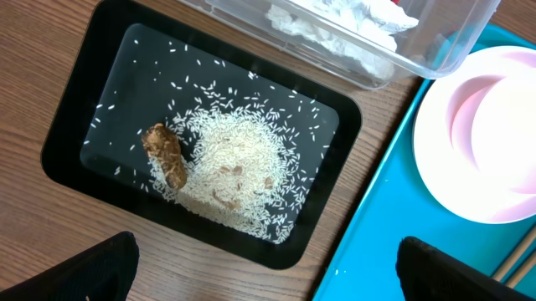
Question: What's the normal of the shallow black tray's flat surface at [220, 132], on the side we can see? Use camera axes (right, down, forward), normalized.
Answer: x=0.03, y=0.09, z=-1.00

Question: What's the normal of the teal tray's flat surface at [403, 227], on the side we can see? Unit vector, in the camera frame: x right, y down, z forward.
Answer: x=0.02, y=0.09, z=-1.00

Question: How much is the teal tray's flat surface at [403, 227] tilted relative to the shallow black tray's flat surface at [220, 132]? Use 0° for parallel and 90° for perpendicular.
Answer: 0 degrees

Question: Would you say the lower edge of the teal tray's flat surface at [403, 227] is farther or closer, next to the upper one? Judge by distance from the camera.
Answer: farther

